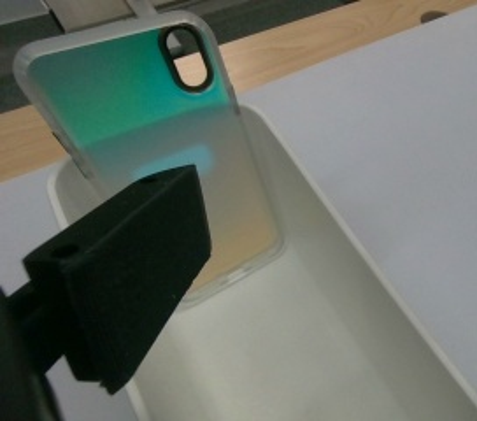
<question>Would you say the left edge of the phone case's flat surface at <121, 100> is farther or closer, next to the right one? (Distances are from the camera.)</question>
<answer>closer</answer>
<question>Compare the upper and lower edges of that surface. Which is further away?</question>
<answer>lower</answer>
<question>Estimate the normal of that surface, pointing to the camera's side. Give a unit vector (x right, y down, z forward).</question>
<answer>(0.44, 0.57, -0.70)</answer>
